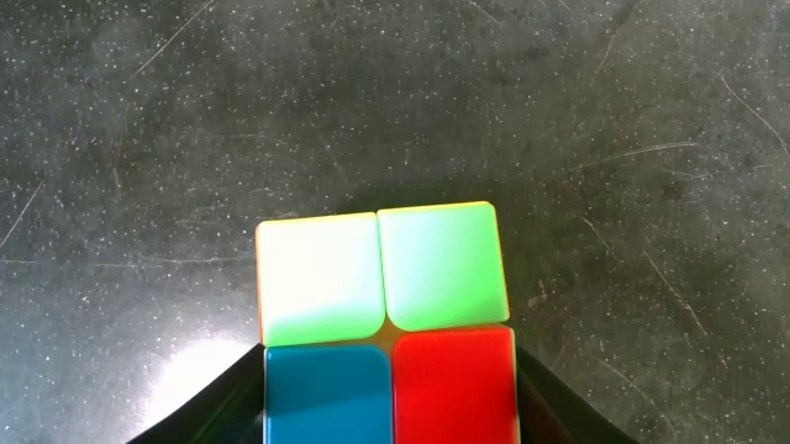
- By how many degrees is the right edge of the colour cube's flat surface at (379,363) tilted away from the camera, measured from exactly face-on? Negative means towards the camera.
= 2
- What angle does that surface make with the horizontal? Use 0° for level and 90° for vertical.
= 2°.
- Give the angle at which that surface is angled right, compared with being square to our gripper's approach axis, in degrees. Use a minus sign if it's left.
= 5
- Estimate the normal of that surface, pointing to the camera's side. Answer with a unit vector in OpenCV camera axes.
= (0.07, -0.17, -0.98)
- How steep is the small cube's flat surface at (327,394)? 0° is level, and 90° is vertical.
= 2°.
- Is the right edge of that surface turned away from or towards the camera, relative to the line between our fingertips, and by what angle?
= 3° away.
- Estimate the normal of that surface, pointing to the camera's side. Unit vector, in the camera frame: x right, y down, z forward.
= (0.05, -0.12, -0.99)
